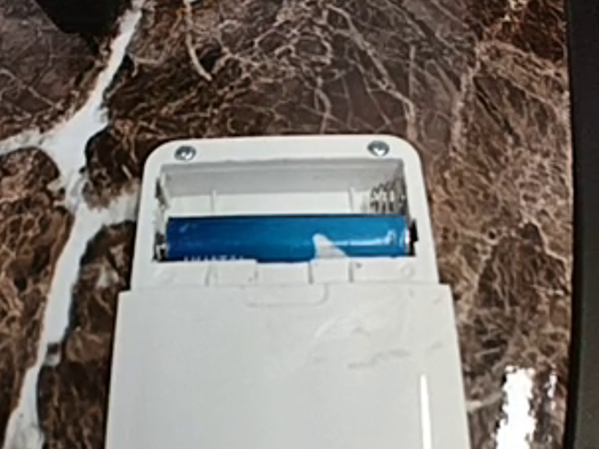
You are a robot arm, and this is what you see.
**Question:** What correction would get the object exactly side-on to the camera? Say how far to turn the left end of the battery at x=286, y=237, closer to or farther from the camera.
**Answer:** Turn it 3° closer to the camera.

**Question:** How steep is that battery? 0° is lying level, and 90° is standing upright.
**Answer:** 2°.

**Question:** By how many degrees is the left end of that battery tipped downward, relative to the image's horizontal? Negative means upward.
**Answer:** 1

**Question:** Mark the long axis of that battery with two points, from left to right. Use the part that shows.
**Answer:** x=164, y=241 and x=408, y=236

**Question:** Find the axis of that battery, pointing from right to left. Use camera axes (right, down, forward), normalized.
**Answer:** [-1.00, 0.02, 0.02]

